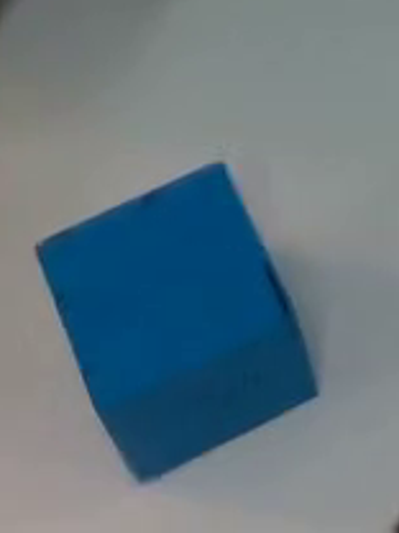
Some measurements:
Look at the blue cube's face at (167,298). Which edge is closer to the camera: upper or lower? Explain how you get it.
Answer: Normal (right, down, forward): x=-0.18, y=-0.48, z=-0.86
Result: lower
